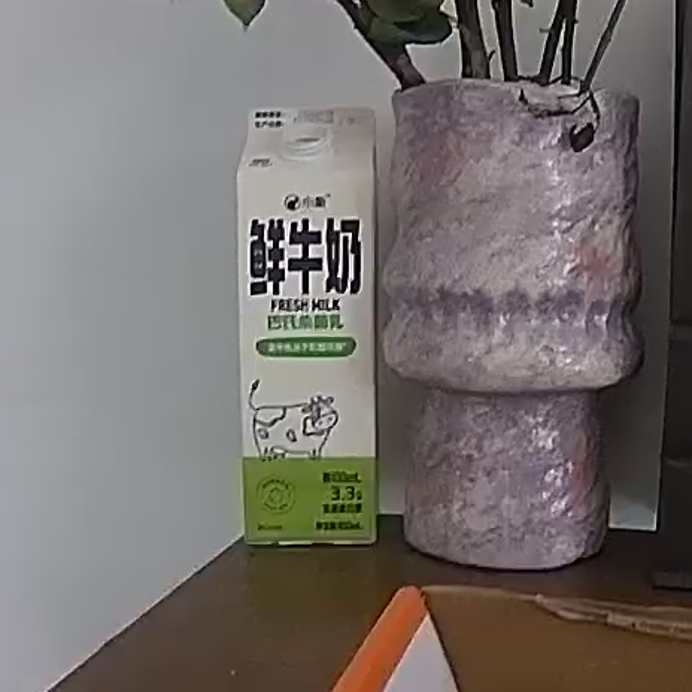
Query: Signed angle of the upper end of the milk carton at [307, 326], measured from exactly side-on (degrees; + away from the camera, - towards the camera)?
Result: -5
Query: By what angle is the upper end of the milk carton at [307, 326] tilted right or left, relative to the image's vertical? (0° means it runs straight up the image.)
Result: 0°
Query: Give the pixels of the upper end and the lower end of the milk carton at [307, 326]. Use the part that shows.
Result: [309, 106] and [310, 546]
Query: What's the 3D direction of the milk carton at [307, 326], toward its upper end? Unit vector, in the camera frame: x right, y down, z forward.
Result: (0.00, -0.99, -0.10)
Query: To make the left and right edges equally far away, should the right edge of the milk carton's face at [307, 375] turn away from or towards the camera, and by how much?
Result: turn it 6° away from the camera
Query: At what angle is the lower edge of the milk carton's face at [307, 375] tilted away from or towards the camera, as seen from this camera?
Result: 8° away from the camera
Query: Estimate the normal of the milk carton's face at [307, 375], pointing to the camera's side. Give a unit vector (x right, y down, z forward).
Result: (-0.06, 0.11, -0.99)
